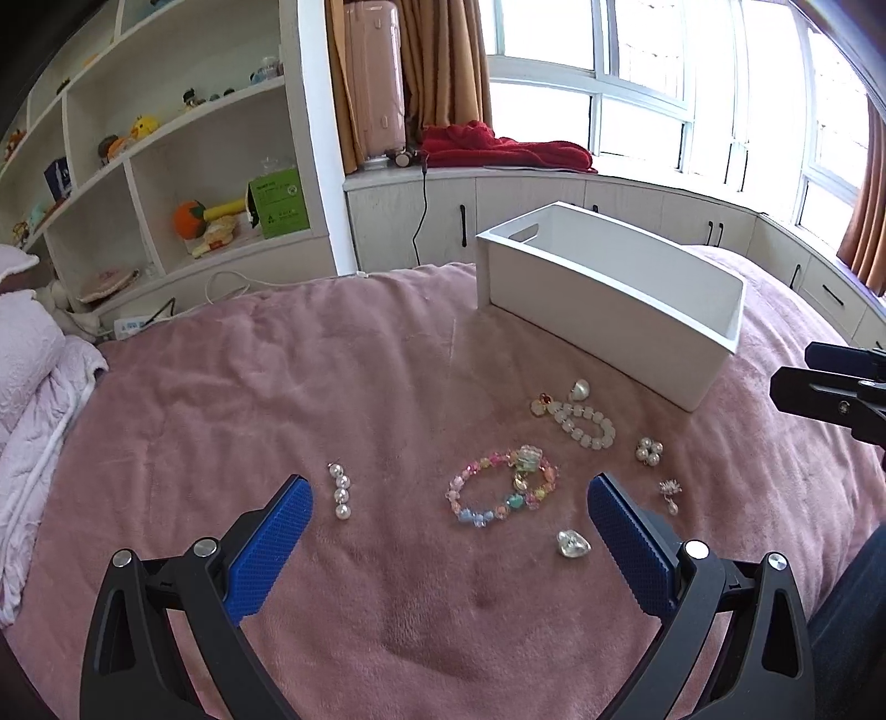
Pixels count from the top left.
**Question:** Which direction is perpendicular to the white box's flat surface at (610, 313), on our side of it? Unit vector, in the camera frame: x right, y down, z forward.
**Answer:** (-0.71, 0.59, -0.38)

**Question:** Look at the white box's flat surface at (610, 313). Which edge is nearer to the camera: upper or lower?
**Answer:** upper

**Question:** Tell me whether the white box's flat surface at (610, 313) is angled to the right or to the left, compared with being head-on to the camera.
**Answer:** left

